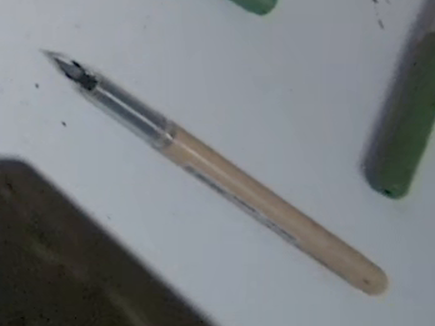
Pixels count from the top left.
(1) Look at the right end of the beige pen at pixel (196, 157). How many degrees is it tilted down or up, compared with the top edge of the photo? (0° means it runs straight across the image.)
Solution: 35 degrees down.
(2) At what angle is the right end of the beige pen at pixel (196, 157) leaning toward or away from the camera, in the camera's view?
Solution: 27 degrees away from the camera.
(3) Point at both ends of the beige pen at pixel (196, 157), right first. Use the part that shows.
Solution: (385, 290) and (47, 53)
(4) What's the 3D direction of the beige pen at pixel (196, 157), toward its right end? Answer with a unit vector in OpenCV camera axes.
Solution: [0.74, 0.50, 0.45]
